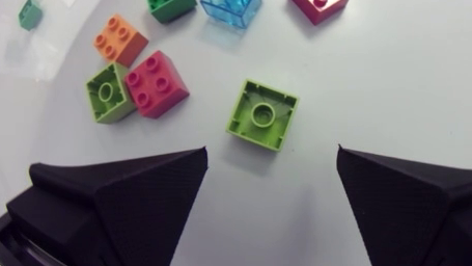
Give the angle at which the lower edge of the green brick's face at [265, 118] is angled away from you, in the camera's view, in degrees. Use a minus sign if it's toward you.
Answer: -7
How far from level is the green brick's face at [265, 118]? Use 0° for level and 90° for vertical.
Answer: 4°.
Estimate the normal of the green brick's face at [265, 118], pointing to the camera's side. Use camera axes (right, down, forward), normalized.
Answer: x=-0.21, y=-0.06, z=-0.97
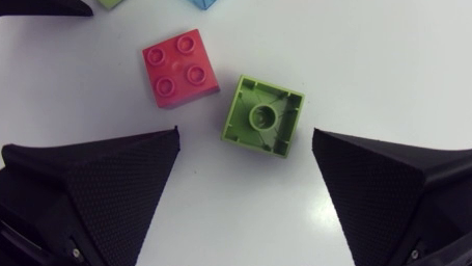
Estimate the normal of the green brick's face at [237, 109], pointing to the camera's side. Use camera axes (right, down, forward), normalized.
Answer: x=0.07, y=-0.03, z=-1.00
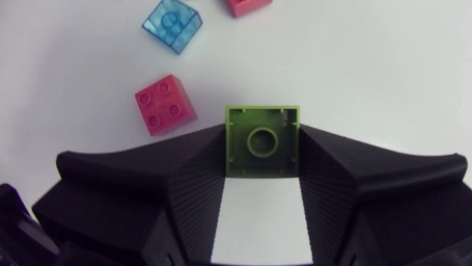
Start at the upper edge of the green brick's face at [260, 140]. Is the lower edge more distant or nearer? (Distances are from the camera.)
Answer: More distant.
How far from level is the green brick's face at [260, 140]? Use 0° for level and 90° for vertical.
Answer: 7°.
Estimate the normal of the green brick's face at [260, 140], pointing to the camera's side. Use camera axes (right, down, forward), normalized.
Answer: x=-0.12, y=0.13, z=-0.98
